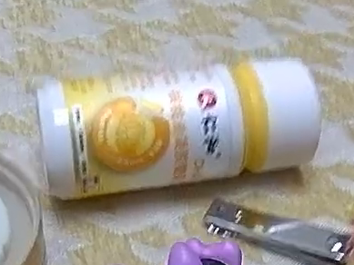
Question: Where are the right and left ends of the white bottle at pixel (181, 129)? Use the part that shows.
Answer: (320, 107) and (42, 152)

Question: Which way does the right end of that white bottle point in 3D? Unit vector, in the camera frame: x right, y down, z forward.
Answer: x=0.96, y=-0.16, z=0.21

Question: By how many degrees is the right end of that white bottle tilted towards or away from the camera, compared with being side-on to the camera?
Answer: 13 degrees away

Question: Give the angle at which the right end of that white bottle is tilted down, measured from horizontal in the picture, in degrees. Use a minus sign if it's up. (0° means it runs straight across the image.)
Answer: -9

